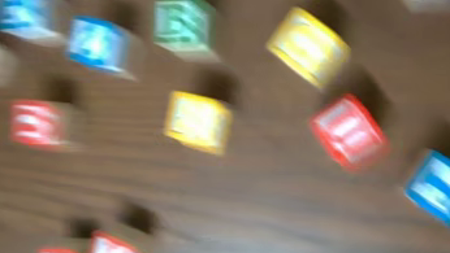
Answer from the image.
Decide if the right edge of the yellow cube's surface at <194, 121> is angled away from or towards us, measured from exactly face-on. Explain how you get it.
Normal (right, down, forward): x=-0.30, y=0.02, z=-0.95
Result: Towards.
